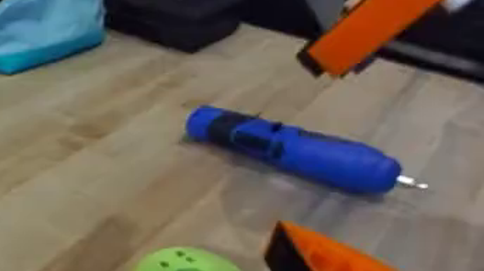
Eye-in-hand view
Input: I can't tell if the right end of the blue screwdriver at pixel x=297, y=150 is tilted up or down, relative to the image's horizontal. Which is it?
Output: Down
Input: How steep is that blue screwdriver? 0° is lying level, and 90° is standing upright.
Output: 2 degrees
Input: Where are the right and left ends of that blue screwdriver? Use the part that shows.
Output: x=425, y=190 and x=188, y=117
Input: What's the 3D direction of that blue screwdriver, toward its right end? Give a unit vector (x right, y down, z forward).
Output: x=0.92, y=0.33, z=-0.20
